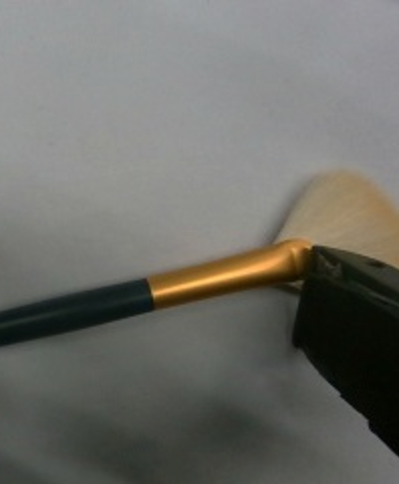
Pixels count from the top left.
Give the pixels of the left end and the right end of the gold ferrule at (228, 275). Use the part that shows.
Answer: (151, 293) and (314, 254)
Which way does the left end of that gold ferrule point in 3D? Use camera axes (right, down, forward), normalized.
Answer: (-0.93, 0.24, -0.29)
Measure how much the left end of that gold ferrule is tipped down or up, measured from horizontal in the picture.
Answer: Down by 13°.
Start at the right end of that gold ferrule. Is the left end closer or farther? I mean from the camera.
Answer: Closer.
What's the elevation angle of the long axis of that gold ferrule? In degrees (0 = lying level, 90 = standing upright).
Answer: 1°.
